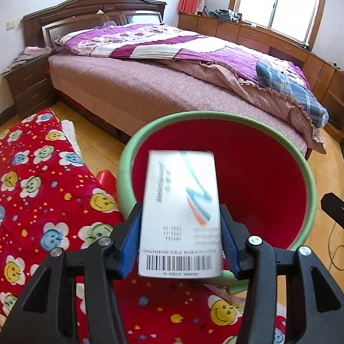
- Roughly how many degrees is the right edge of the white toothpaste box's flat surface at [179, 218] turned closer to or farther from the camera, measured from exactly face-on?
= farther from the camera by 2°
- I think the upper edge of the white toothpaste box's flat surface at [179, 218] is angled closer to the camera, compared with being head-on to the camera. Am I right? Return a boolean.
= false
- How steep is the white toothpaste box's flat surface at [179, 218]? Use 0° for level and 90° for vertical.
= 10°
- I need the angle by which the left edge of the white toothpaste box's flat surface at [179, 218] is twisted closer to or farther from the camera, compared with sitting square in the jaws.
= closer to the camera by 2°
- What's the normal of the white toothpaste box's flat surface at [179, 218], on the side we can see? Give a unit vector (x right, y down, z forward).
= (0.00, -0.50, -0.86)
